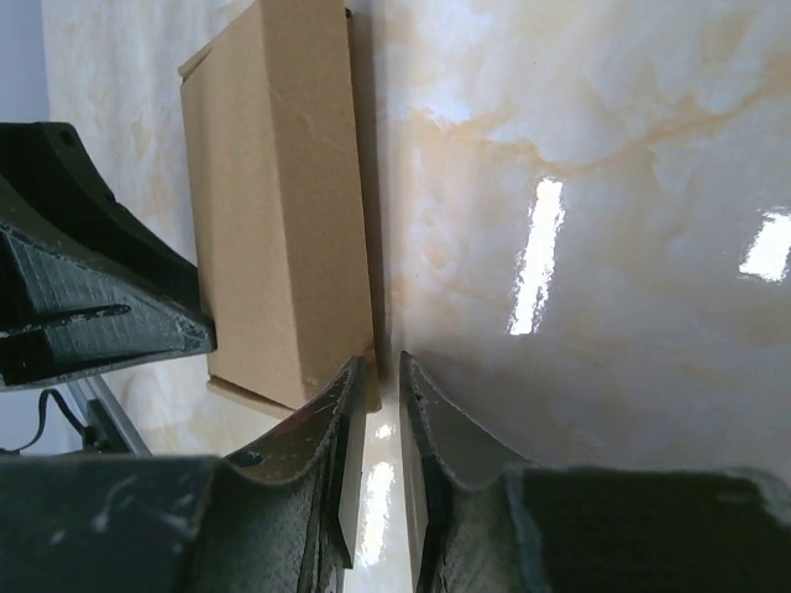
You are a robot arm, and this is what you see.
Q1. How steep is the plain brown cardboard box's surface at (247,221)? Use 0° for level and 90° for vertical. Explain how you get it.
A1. Normal (right, down, forward): x=-0.78, y=0.14, z=-0.61
Up: x=-0.73, y=0.11, z=-0.68
Result: 5°

